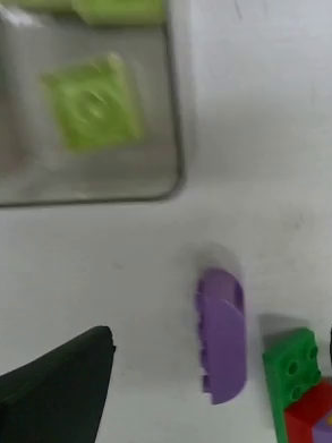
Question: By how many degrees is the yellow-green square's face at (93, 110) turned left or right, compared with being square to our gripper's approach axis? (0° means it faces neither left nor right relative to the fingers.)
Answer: 0 deg.

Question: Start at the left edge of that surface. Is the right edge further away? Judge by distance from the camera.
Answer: No.

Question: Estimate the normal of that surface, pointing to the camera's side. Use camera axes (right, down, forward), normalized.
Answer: x=-0.15, y=0.23, z=-0.96

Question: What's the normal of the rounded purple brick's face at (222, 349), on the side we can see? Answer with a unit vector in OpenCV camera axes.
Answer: x=-0.04, y=0.29, z=-0.96

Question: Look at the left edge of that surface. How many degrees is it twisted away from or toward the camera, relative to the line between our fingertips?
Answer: 6 deg toward.

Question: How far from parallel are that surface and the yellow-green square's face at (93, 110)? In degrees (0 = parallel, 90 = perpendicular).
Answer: 7 deg.

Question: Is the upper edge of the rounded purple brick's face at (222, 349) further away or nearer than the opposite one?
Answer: Nearer.

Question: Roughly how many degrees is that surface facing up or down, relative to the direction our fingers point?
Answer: 26 deg up.

